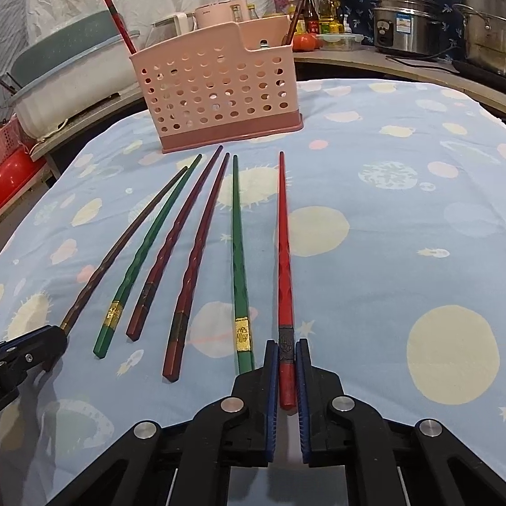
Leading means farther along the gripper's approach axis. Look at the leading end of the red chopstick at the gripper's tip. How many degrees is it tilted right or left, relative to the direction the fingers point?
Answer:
Left by 2°
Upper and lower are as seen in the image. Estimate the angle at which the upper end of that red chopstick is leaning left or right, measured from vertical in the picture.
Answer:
Left by 2°
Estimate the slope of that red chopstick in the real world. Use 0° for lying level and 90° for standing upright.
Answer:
3°
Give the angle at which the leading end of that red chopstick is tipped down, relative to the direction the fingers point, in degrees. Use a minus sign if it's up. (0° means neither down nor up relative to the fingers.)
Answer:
-34
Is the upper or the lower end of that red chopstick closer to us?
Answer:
The lower end
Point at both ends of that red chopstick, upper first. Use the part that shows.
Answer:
(280, 151) and (289, 414)
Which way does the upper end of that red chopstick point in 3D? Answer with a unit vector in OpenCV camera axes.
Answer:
x=0.05, y=-0.68, z=0.73
